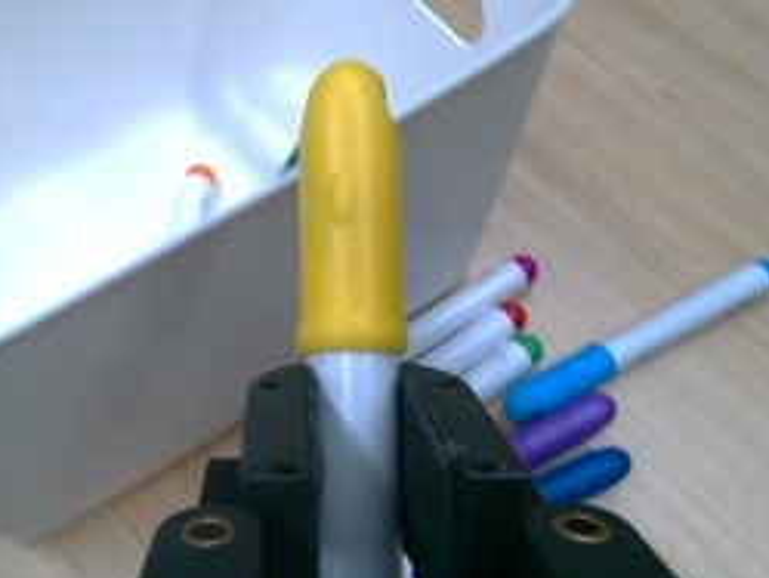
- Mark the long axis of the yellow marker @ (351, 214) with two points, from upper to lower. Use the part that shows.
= (348, 59) and (354, 355)
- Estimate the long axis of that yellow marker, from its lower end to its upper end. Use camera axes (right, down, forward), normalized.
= x=-0.03, y=-0.98, z=0.21
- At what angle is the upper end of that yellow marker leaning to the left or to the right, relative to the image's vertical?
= left by 1 degree
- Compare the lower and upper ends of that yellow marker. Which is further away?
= upper
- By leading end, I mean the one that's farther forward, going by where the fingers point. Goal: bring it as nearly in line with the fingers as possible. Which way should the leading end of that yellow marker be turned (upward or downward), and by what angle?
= turn it down by 66 degrees
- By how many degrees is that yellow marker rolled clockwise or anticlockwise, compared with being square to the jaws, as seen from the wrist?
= anticlockwise by 1 degree
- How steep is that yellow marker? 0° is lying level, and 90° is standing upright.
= 16 degrees
